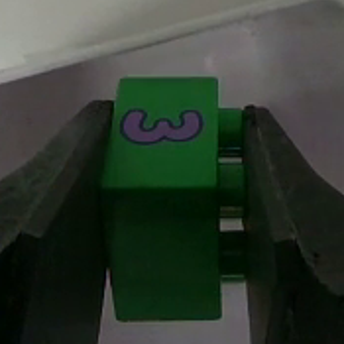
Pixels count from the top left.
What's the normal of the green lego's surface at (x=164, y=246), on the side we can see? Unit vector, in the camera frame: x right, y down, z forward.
[-0.05, 0.61, -0.79]
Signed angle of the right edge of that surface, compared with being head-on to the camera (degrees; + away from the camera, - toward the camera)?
-4
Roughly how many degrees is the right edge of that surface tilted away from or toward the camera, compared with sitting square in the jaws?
0°
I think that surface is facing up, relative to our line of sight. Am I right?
no
